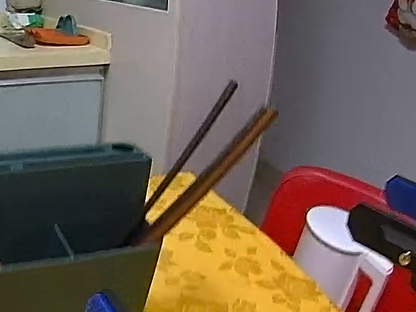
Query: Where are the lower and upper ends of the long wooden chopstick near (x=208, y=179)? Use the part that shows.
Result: (x=138, y=247) and (x=273, y=106)
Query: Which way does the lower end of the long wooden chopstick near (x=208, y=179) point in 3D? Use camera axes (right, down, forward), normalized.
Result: [-0.71, 0.71, 0.07]
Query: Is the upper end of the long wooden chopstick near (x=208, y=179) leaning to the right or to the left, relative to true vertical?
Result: to the right
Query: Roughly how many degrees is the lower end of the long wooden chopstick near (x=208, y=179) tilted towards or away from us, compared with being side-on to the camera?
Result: away from us by 6°
